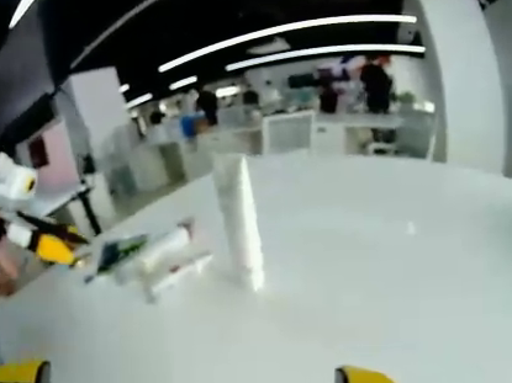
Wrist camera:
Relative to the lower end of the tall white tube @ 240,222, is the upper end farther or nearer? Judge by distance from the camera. nearer
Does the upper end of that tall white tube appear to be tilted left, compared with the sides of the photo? yes
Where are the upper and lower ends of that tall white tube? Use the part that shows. 225,153 and 252,291
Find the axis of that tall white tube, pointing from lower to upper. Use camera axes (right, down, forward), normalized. x=-0.16, y=-0.95, z=-0.28
